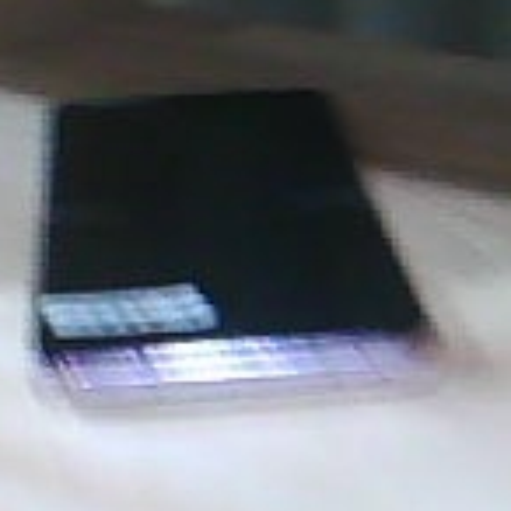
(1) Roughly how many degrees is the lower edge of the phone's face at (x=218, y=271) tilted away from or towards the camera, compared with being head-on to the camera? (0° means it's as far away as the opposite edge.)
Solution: 67 deg towards
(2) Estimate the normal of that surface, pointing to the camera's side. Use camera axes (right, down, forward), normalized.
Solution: [-0.05, -0.92, -0.38]
